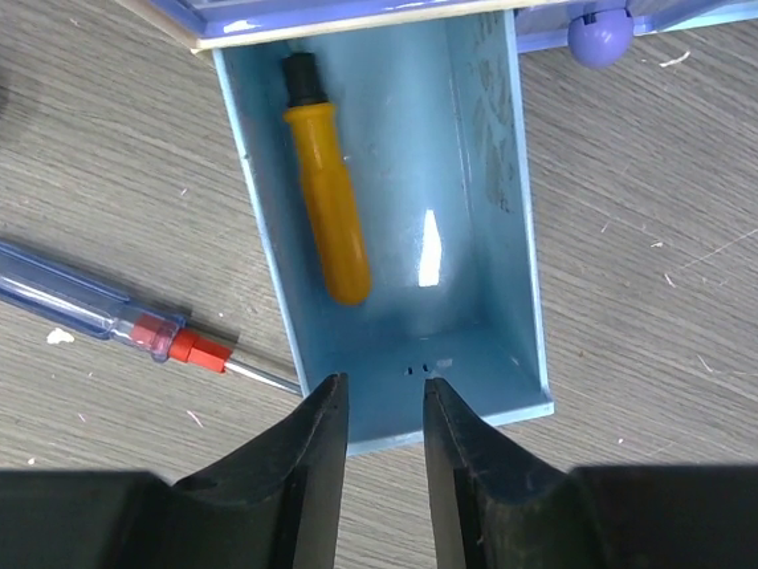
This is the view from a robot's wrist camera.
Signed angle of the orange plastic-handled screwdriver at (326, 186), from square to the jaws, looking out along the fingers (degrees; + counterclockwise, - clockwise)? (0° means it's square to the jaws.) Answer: 13
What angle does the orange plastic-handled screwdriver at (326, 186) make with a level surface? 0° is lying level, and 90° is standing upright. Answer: 2°
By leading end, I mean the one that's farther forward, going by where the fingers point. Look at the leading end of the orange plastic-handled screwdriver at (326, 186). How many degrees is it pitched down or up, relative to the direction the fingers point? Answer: up by 61°
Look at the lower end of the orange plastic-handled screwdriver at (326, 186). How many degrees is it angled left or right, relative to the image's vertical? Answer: right by 14°
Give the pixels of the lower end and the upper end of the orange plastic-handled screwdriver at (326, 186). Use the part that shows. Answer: (355, 304) and (294, 53)
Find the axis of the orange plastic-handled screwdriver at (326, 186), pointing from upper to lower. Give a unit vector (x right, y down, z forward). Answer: [0.21, 0.94, 0.28]
